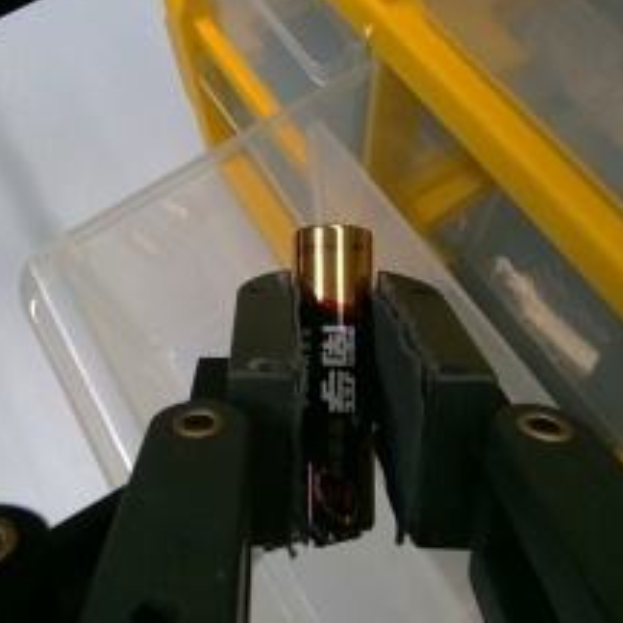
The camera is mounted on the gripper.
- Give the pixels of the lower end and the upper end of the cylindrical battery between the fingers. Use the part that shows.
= column 346, row 544 and column 331, row 225
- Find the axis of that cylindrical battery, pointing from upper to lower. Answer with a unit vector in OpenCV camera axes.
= (0.03, 0.96, -0.27)
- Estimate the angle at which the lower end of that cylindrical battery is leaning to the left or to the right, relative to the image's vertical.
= Right by 3 degrees.
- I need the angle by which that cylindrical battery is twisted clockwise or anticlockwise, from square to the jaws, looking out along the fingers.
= Anticlockwise by 1 degree.
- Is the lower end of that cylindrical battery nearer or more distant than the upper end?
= Nearer.
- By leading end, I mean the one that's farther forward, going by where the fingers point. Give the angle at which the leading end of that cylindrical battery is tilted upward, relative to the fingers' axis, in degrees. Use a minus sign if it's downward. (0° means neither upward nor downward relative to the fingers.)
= 53
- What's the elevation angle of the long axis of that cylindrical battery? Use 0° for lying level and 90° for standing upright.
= 6 degrees.
